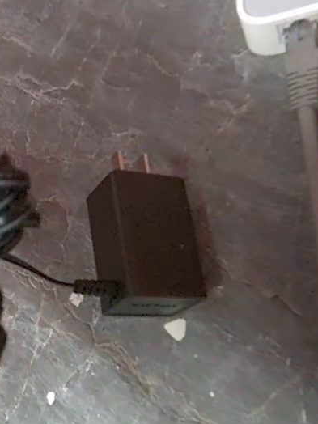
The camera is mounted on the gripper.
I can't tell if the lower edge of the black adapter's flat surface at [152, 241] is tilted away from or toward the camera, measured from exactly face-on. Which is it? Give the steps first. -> Normal (right, down, forward): (0.53, -0.45, -0.72)
Result: toward the camera
